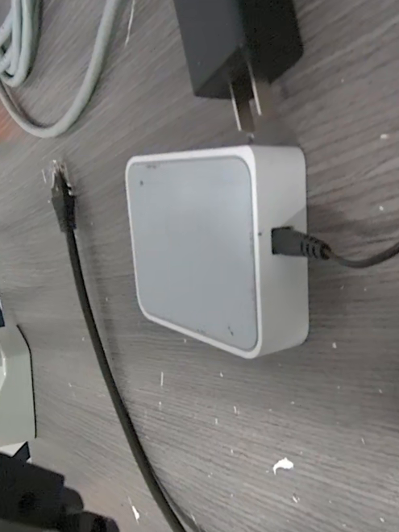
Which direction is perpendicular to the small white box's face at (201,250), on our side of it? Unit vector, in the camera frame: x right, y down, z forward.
[-0.86, 0.12, -0.49]
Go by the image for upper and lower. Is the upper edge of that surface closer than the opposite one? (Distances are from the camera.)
Yes
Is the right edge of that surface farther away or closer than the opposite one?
Closer
